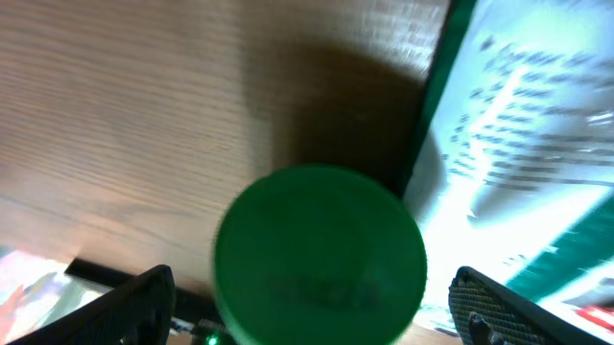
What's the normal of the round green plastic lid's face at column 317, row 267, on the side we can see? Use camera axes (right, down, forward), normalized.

[0.02, -0.37, -0.93]

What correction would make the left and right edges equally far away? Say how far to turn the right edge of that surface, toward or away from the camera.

Turn it toward the camera by 3 degrees

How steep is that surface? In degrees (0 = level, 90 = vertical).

74 degrees

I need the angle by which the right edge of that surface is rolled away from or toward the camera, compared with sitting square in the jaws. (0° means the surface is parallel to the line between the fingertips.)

Away by 1 degree

